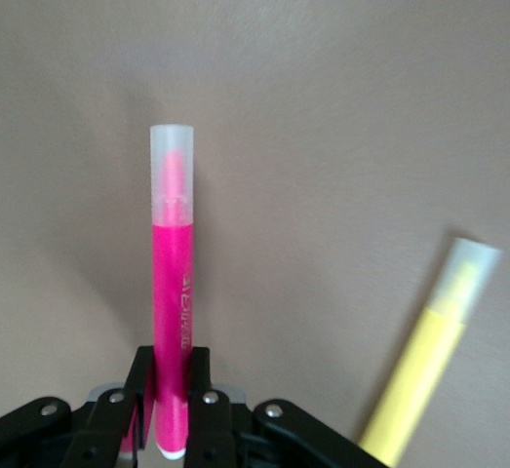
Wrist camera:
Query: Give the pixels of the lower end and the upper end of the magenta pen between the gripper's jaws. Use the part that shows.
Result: (173,458) and (172,125)
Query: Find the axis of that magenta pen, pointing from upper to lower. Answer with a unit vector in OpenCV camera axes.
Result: x=-0.03, y=0.99, z=0.16
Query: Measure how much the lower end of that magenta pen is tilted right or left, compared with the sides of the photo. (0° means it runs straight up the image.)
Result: 0°
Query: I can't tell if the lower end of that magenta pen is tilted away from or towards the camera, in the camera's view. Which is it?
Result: Away
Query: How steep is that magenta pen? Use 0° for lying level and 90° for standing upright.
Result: 3°
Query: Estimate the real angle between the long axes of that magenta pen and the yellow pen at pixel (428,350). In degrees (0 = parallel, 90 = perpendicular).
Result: 17°
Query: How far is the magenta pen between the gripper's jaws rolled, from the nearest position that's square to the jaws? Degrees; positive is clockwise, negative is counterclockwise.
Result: 1
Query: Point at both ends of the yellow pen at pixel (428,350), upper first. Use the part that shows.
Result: (481,243) and (375,457)
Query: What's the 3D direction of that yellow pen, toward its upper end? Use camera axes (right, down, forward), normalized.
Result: x=0.32, y=-0.93, z=-0.18
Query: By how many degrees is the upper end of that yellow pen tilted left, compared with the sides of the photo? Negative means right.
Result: -26
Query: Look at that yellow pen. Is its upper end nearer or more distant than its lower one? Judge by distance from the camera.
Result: Nearer
